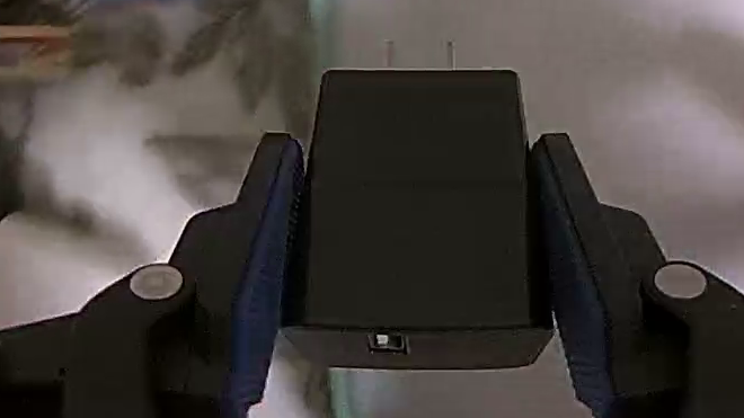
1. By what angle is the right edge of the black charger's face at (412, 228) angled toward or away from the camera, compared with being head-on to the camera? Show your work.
Normal (right, down, forward): [-0.08, -0.33, -0.94]
Result: 2° toward the camera
